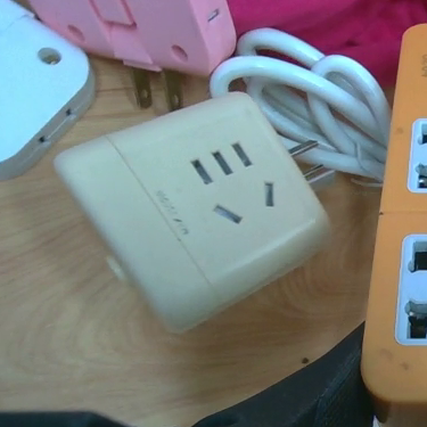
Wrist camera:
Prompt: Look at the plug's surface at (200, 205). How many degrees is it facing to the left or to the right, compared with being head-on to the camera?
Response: to the right by 5°

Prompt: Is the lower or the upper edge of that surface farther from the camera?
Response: the upper edge

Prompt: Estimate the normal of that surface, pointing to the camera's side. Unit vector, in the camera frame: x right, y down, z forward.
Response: (0.10, -0.32, -0.94)

